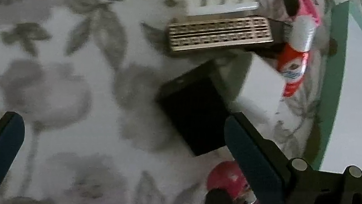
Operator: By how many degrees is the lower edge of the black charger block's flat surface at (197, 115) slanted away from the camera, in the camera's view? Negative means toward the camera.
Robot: 27
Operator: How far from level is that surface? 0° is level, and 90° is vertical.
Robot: 39 degrees
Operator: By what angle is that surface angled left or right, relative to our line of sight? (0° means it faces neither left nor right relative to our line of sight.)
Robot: left by 8 degrees
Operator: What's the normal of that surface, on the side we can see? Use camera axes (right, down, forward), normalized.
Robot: [-0.18, 0.40, -0.90]
